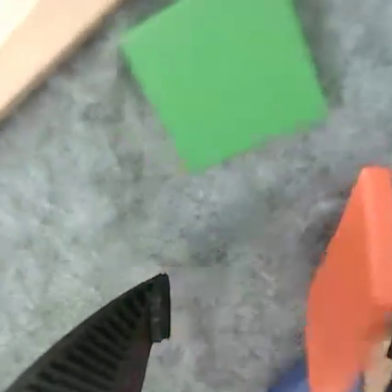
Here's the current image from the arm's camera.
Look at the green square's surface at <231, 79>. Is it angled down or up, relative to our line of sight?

Down

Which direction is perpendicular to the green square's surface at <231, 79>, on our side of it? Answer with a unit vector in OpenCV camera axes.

x=-0.10, y=0.48, z=-0.87

